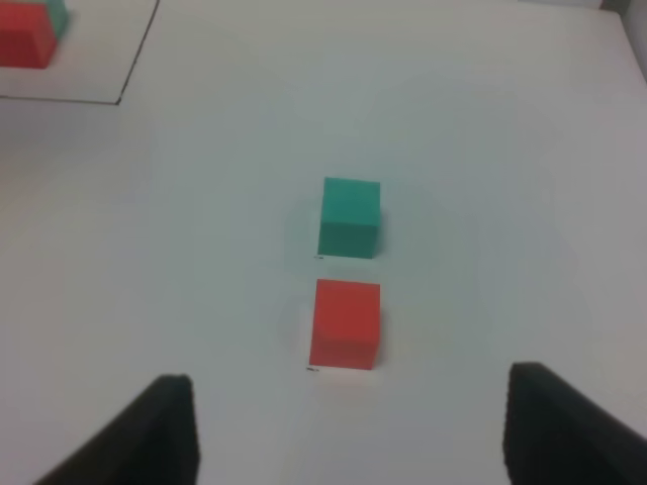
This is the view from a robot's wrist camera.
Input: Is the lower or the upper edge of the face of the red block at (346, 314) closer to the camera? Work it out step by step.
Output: Normal (right, down, forward): [0.11, -0.61, -0.79]
Result: lower
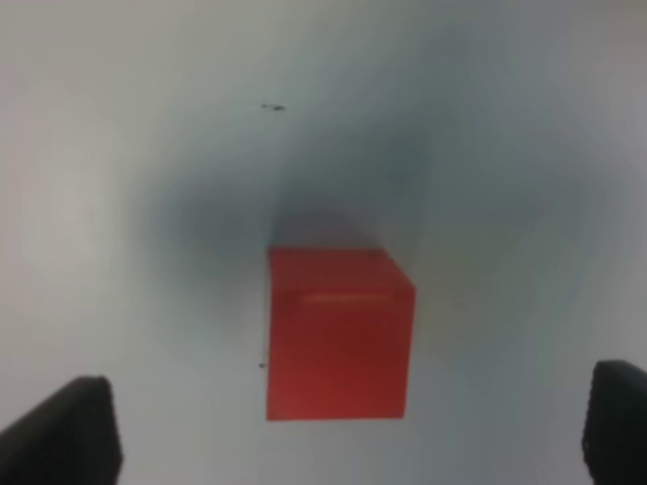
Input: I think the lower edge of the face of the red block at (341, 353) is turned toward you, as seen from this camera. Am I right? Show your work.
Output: Normal (right, down, forward): [0.16, 0.22, -0.96]
Result: no
